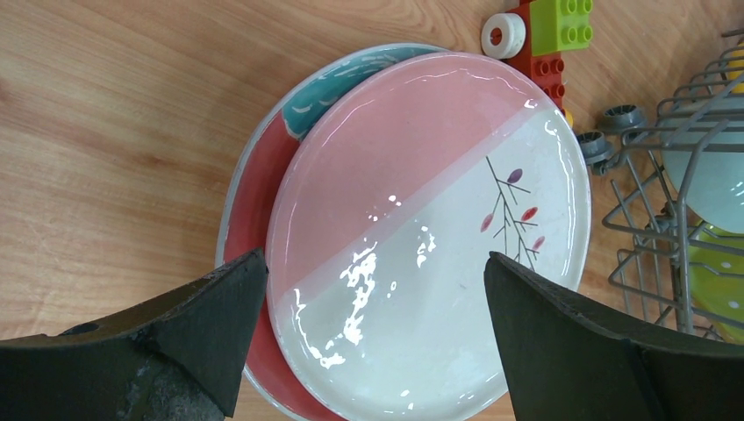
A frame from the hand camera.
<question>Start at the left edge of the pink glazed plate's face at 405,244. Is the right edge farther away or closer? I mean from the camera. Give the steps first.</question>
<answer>Normal (right, down, forward): [0.42, 0.14, -0.90]
Result: farther away</answer>
